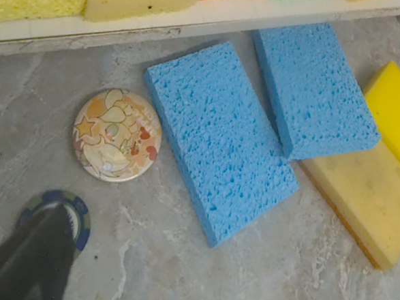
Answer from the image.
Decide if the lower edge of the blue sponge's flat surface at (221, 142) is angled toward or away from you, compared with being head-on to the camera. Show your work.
Normal (right, down, forward): x=0.37, y=-0.31, z=-0.88
Result: Toward
